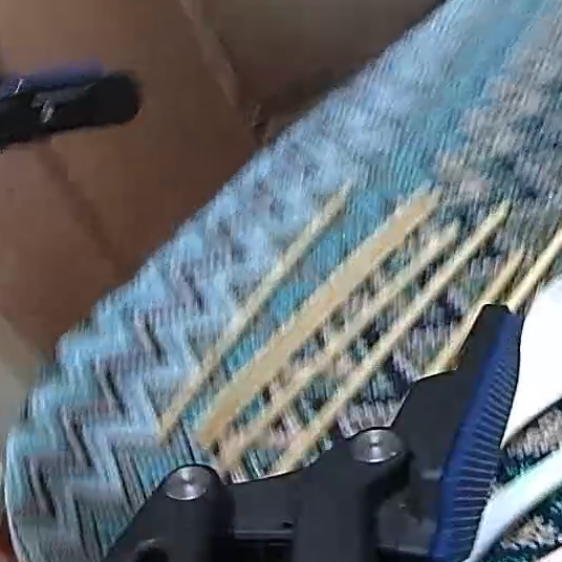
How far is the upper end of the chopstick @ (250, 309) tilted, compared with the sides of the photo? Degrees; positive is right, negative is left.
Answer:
38
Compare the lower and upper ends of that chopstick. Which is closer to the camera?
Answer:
Lower
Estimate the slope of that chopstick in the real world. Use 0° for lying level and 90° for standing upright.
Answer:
0 degrees
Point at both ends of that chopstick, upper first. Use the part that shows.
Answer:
(352, 184) and (157, 437)
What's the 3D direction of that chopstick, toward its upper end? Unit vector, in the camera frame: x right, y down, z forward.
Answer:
[0.61, -0.73, 0.31]
